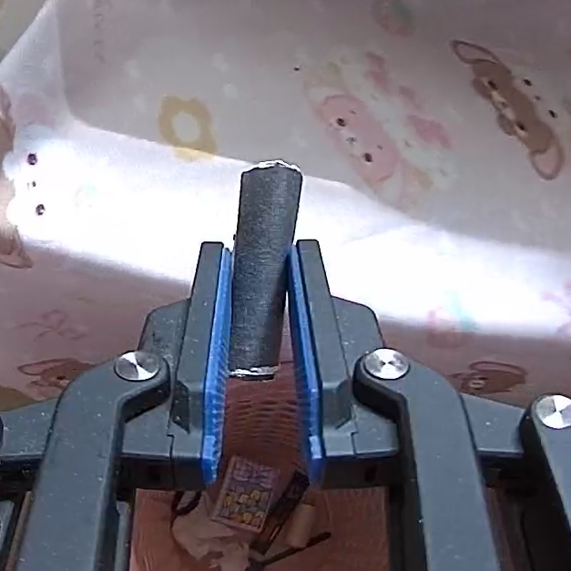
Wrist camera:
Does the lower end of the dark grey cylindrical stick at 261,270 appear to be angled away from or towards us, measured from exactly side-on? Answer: towards us
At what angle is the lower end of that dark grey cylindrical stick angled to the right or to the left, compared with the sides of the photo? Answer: to the left by 5°
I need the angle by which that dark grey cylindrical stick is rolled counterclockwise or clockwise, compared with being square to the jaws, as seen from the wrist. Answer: clockwise by 6°
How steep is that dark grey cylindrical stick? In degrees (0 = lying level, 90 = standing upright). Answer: 14°
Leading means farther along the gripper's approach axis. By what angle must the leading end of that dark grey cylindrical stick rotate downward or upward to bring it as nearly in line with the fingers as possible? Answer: turn it downward by 47°
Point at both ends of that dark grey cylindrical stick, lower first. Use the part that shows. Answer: 252,380 and 269,160
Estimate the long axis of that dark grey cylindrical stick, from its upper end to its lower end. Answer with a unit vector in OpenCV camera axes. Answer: [-0.06, 0.98, -0.18]
